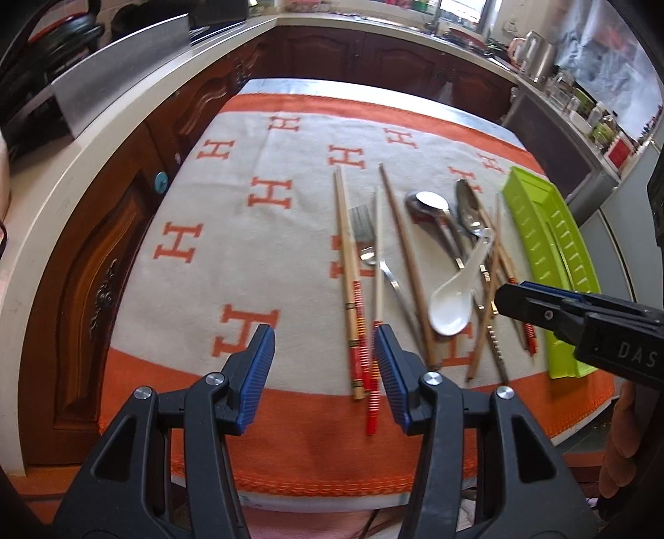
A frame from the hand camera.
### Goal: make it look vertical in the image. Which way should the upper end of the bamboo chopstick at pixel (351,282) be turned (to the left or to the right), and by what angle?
turn it right by 6 degrees

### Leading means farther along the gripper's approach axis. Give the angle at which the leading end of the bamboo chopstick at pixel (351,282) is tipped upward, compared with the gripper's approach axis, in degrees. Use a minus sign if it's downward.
44

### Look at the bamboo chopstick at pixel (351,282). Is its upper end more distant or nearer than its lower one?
more distant

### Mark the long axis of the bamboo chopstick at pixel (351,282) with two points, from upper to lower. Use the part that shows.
(337,165) and (361,399)

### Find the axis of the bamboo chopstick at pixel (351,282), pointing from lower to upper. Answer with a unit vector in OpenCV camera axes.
(-0.06, -0.87, 0.48)

